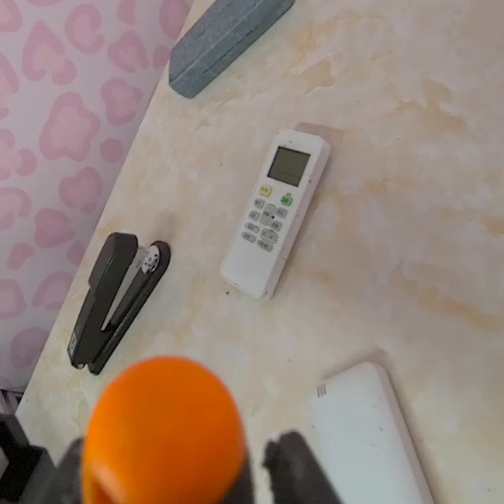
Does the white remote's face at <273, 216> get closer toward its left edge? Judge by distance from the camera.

nope

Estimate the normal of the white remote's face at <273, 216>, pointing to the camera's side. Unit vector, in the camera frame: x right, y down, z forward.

(-0.63, -0.26, -0.73)

